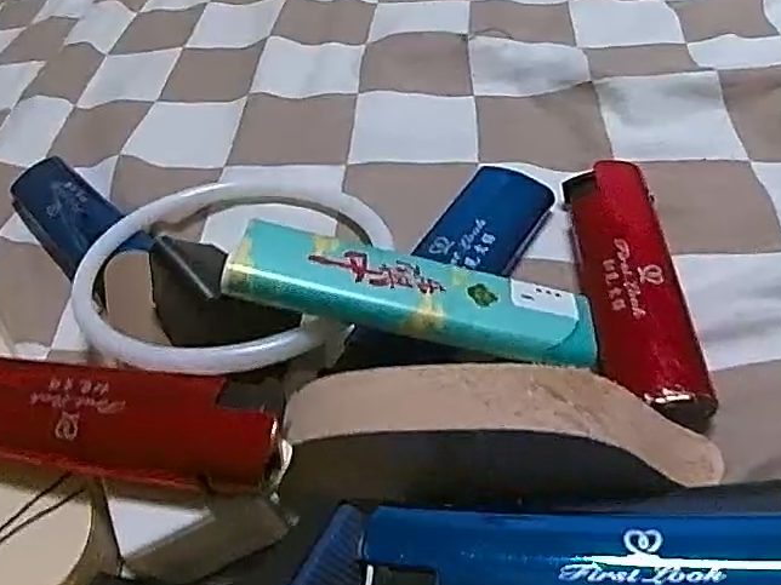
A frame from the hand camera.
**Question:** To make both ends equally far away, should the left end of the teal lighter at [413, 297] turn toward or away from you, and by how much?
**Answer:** Turn it 5 degrees away from me

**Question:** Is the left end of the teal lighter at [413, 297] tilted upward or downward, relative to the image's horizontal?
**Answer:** Up

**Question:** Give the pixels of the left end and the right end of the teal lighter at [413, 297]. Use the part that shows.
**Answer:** [228, 251] and [599, 342]

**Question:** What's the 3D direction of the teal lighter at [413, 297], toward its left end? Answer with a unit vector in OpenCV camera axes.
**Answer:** (-0.97, -0.24, -0.05)

